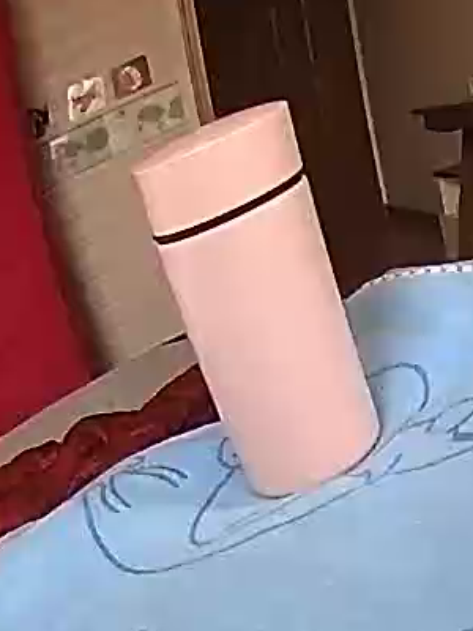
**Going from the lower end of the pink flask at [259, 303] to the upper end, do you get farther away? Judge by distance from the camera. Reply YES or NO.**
NO

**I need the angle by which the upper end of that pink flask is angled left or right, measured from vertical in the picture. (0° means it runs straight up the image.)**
left by 19 deg

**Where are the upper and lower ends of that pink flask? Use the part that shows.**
[205, 125] and [325, 480]

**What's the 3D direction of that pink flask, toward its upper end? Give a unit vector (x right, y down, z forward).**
x=-0.38, y=-0.88, z=-0.28

